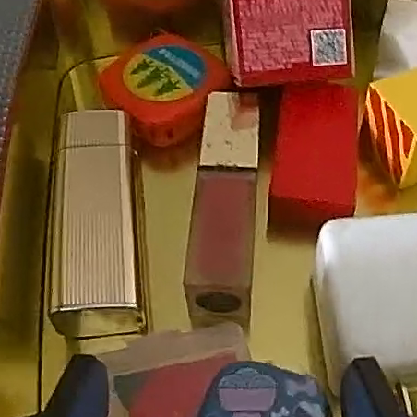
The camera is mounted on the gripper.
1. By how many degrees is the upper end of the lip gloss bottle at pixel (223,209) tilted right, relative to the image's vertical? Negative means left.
4
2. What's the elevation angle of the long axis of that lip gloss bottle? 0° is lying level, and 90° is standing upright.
3°.
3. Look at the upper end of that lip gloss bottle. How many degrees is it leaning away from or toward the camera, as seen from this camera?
31° away from the camera.
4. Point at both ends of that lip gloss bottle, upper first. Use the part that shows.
(232,91) and (215,327)
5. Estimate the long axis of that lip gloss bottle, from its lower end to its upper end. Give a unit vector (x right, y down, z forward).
(0.08, -0.87, 0.49)
